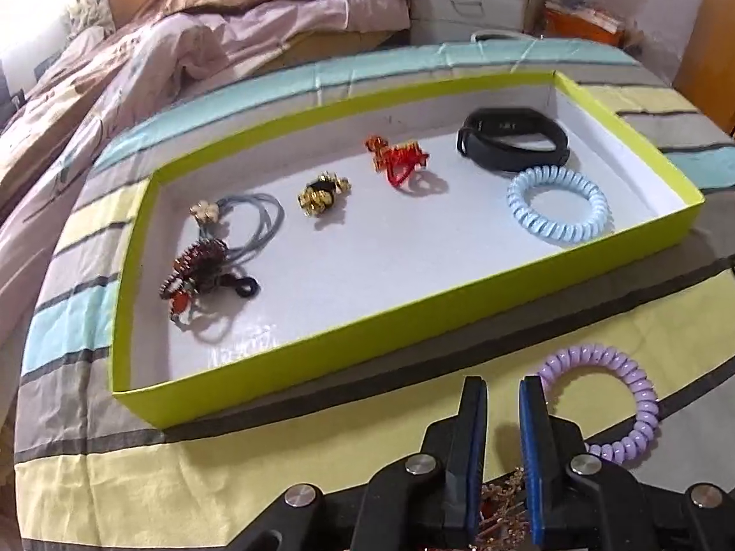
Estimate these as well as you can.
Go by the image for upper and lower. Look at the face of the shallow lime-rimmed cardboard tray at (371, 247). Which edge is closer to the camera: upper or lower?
The lower edge

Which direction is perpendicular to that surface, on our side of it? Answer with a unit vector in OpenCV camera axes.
(-0.16, -0.60, -0.79)

